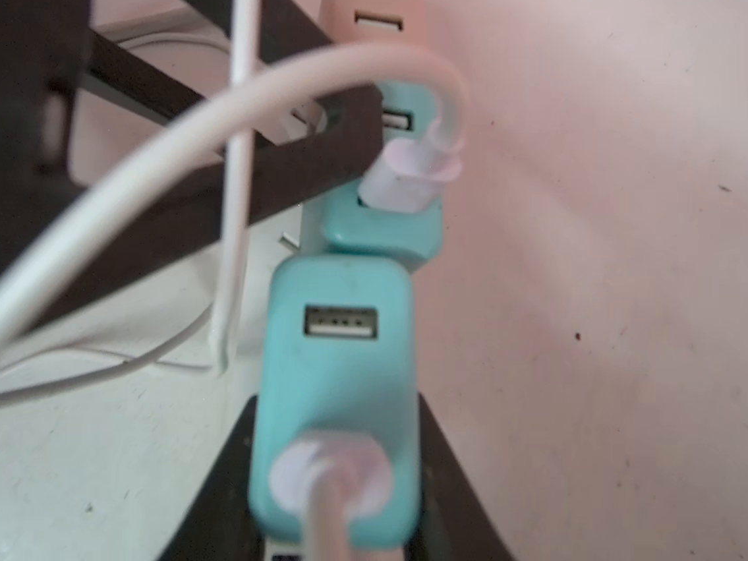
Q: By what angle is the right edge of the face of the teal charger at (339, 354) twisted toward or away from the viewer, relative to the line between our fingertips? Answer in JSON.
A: {"direction": "away", "degrees": 3}
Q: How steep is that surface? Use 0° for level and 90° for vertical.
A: 1°
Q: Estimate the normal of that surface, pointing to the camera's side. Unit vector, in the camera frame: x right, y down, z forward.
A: [0.12, -0.24, -0.96]
